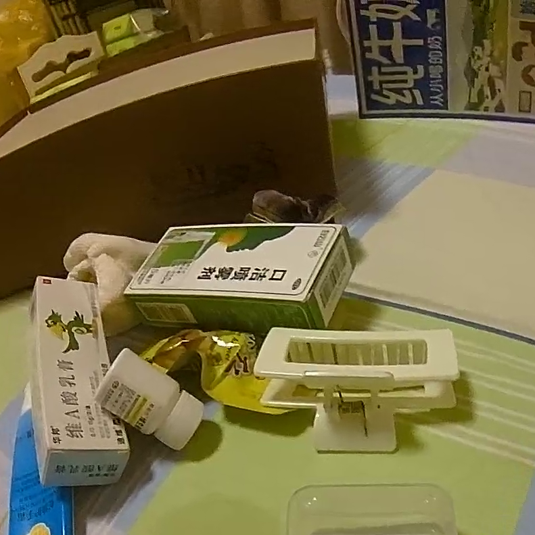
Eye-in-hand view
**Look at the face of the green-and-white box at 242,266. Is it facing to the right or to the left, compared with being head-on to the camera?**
left

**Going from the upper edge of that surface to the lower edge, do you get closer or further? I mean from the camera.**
closer

